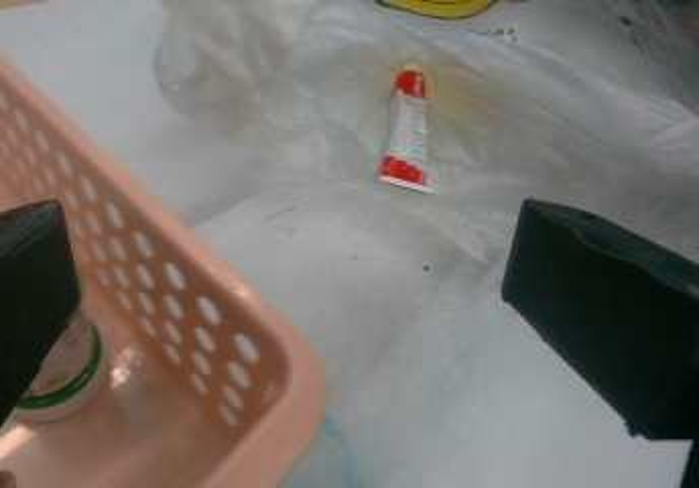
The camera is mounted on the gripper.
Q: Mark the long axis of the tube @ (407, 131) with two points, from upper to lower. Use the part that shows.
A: (412, 65) and (403, 192)
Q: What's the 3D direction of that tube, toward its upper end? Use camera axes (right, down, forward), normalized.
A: [0.12, -0.79, 0.60]
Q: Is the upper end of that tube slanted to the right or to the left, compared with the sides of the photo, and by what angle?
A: 4° right
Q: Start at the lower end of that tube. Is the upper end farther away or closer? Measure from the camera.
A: Farther away
